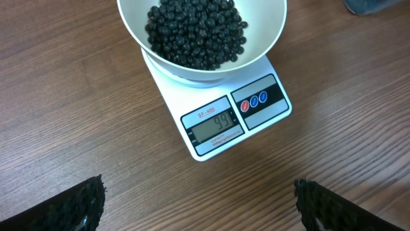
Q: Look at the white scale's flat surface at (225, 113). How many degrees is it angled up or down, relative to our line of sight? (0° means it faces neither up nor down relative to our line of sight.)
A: 7° up
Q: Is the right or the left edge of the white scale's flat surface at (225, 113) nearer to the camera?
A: Left
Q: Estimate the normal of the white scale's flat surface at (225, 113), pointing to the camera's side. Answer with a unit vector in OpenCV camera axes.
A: [0.16, -0.10, -0.98]
